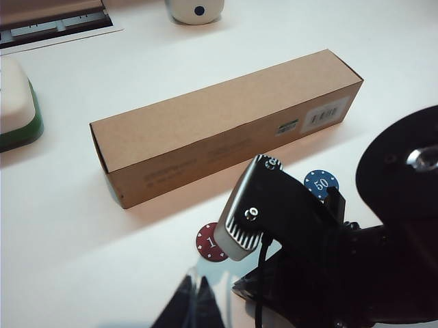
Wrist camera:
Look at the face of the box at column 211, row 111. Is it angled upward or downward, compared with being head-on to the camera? Up
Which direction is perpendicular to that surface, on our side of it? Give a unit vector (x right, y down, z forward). (0.04, -0.55, -0.83)
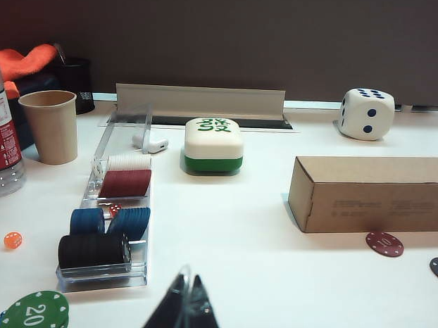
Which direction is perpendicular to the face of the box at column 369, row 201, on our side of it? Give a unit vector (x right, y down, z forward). (0.08, 0.44, -0.90)
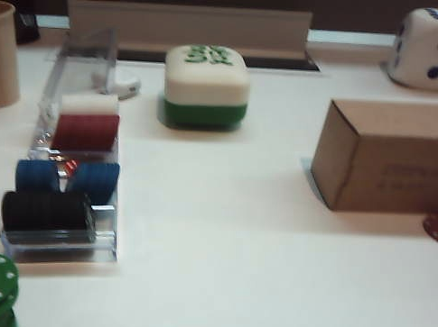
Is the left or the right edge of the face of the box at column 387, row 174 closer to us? Left
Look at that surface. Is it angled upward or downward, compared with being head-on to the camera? Down
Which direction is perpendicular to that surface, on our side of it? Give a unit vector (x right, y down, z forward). (0.09, 0.49, -0.87)
